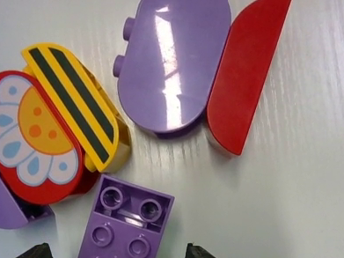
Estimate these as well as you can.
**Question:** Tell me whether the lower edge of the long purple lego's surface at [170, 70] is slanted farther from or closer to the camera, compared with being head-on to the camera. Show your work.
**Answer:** Normal (right, down, forward): x=-0.05, y=-0.13, z=-0.99
Result: closer to the camera

